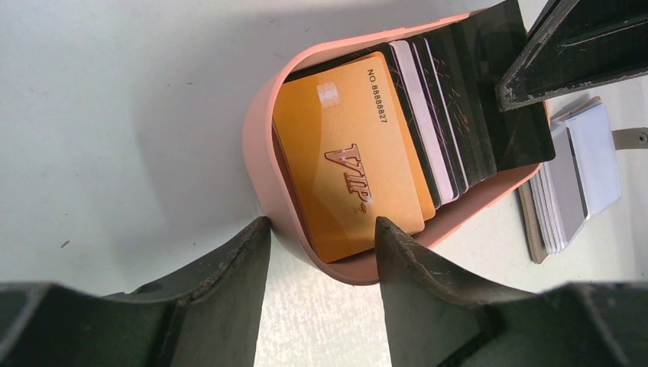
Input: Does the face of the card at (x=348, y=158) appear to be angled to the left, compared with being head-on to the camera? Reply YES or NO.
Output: NO
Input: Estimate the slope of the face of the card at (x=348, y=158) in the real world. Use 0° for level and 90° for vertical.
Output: 22°.
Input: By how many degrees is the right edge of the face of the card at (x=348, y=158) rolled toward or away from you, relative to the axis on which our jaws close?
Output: Away from me by 9°.
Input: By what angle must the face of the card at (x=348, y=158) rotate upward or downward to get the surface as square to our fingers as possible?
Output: Turn it downward by 42°.
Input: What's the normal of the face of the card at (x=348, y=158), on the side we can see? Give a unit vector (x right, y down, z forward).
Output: (0.15, 0.13, -0.98)
